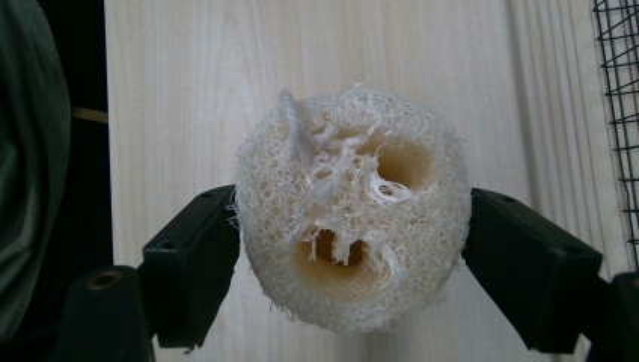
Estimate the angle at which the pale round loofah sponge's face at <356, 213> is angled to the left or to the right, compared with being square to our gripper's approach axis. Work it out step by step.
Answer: Normal (right, down, forward): [0.07, 0.06, -1.00]
Fingers: [-0.01, -0.31, 0.95]
Result: Right by 3 deg
